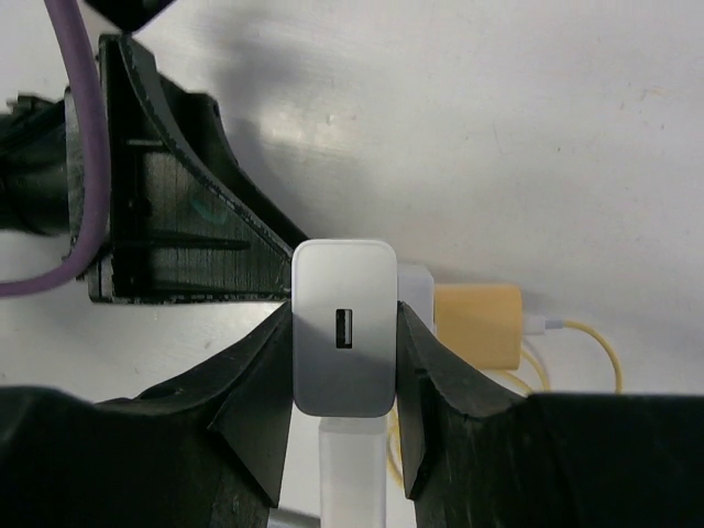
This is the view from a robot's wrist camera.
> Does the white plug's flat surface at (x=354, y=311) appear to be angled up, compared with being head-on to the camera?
no
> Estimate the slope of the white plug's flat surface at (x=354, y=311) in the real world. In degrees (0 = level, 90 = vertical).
8 degrees
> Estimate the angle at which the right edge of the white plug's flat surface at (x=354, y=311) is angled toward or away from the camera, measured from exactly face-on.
away from the camera by 4 degrees
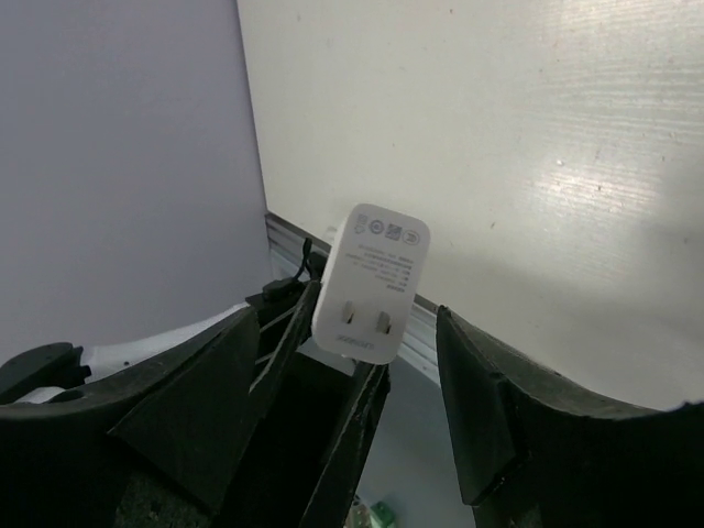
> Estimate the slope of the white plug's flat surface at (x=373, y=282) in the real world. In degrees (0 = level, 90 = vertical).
63 degrees
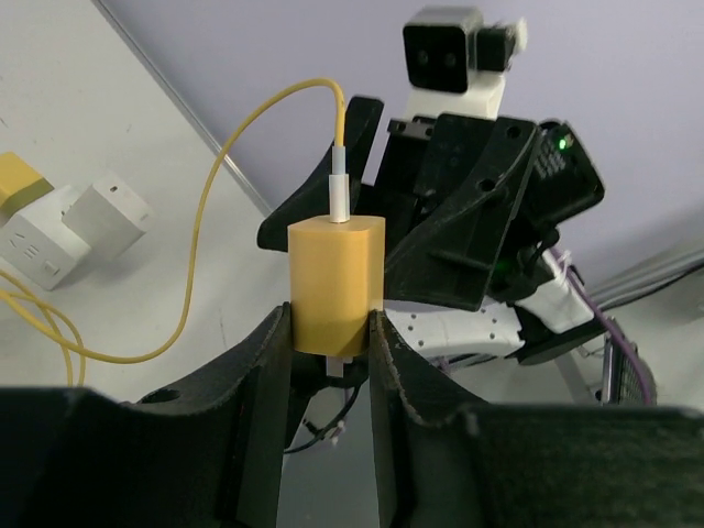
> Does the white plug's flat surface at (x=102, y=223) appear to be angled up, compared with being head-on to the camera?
no
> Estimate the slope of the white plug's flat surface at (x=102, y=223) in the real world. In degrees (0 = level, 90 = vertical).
90 degrees
